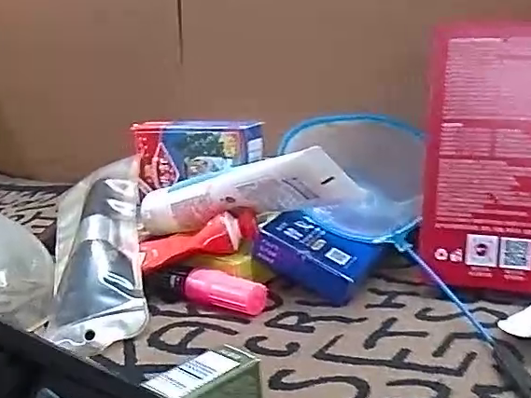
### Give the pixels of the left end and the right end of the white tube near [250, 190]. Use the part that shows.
[140, 218] and [361, 167]

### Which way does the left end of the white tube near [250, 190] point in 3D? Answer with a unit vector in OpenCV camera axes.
(-0.82, 0.16, 0.56)

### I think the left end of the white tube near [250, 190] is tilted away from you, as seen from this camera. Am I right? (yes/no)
yes

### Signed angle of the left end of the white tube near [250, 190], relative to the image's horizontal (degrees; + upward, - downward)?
-13

